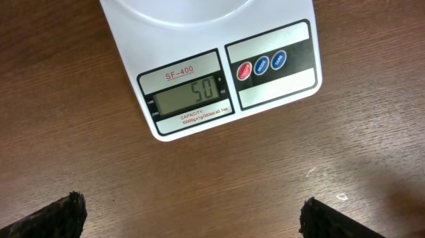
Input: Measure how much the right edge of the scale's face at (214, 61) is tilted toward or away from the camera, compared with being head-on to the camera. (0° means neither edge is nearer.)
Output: away by 8 deg
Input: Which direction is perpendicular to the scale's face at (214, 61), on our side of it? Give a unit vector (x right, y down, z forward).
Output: [0.12, 0.28, -0.95]
